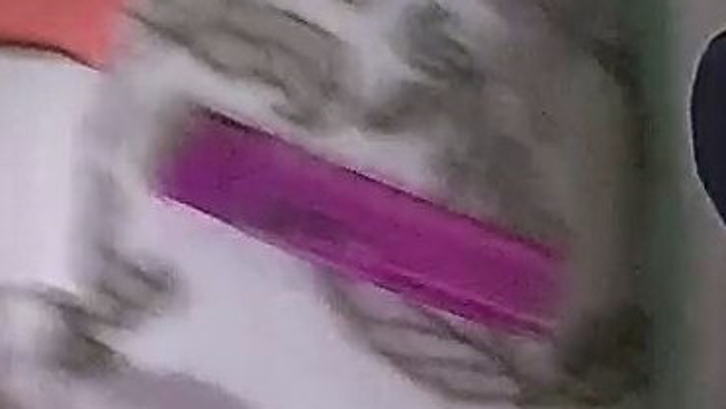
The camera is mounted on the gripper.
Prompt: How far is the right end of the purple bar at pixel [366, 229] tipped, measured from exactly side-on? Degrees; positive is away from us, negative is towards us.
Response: 11

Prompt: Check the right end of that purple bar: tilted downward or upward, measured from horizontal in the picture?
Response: down

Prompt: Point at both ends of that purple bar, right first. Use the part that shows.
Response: [564, 309] and [169, 140]

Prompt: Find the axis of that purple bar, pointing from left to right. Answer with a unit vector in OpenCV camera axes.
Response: x=0.90, y=0.41, z=0.17

